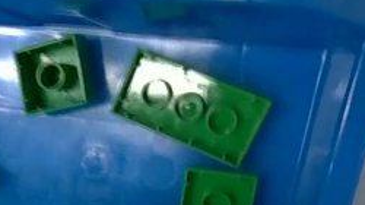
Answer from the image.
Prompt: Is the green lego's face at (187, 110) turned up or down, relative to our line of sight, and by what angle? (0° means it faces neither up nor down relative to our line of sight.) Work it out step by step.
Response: Normal (right, down, forward): x=-0.16, y=0.00, z=-0.99
Result: 1 deg down

